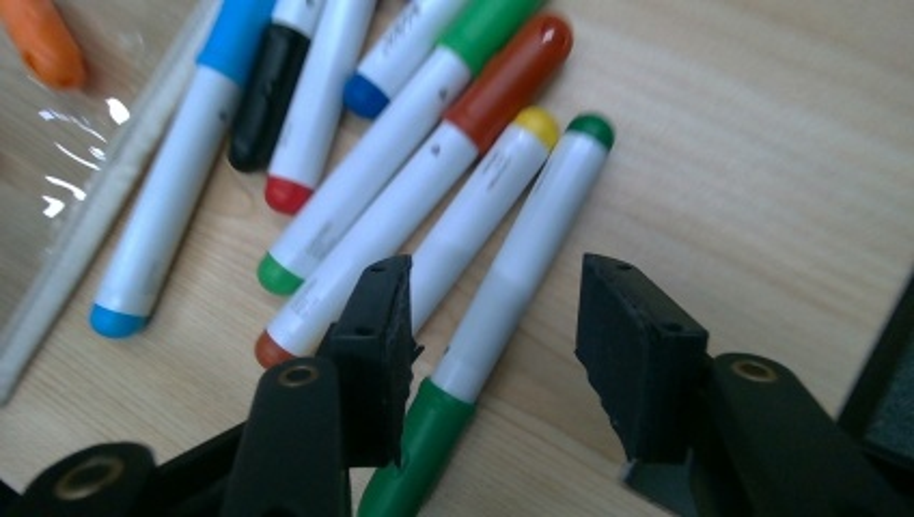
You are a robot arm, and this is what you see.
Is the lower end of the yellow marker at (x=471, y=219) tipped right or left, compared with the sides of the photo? left
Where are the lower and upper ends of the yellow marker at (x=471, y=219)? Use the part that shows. (x=397, y=320) and (x=548, y=114)
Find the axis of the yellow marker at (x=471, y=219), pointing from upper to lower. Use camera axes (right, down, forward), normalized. x=-0.59, y=0.81, z=-0.02
